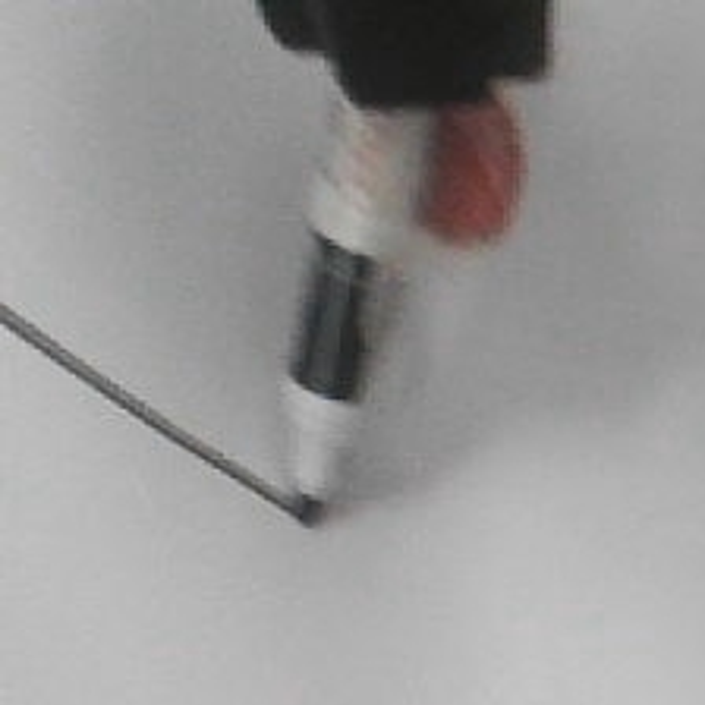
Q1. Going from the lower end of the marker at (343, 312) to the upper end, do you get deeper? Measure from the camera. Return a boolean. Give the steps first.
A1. Ends: upper (385, 96); lower (302, 520)
Axis, lower to upper (right, down, forward): [0.19, -0.82, -0.54]
Result: False

